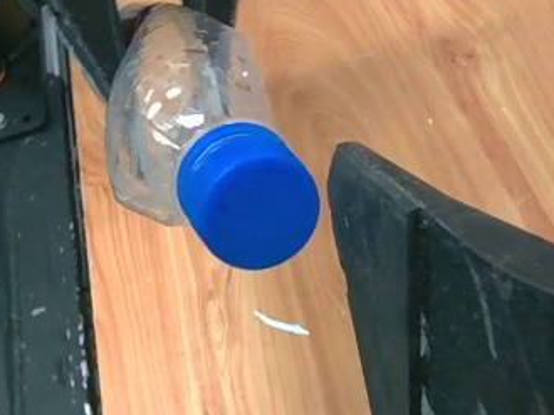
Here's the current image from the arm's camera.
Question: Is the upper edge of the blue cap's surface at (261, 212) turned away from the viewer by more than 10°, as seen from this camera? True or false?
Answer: False

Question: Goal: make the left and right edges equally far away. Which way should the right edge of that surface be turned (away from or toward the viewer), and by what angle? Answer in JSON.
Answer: {"turn": "toward", "degrees": 18}

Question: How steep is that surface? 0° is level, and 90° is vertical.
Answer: 57°

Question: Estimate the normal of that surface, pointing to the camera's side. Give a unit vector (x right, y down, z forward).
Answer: [0.31, 0.39, -0.87]

